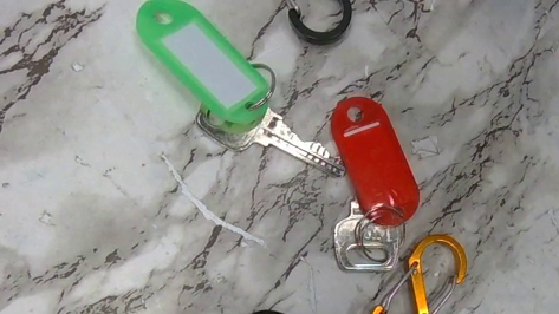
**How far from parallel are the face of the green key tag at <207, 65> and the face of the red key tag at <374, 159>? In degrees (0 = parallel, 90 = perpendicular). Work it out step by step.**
Normal (right, down, forward): (0.12, -0.44, -0.89)
Other normal: (-0.02, -0.32, -0.95)
Result: 11 degrees

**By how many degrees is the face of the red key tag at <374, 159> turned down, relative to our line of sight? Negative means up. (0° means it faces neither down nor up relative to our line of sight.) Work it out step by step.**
Normal (right, down, forward): (-0.02, -0.32, -0.95)
Result: -19

